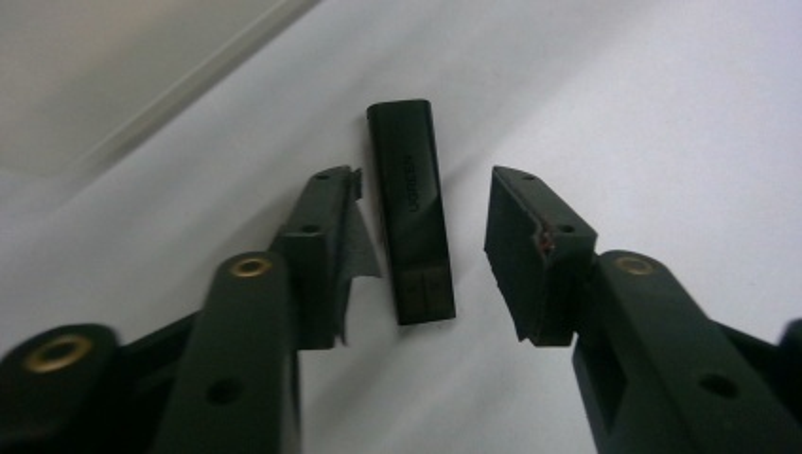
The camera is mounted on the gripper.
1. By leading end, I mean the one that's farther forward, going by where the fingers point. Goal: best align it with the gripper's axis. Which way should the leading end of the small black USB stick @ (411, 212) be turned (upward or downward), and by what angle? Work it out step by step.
Ends: upper (396, 101); lower (426, 321)
Axis, lower to upper (right, down, forward): x=-0.13, y=-0.99, z=0.07
Fingers: x=0.00, y=-0.30, z=0.95
Result: Turn it down by 68°.
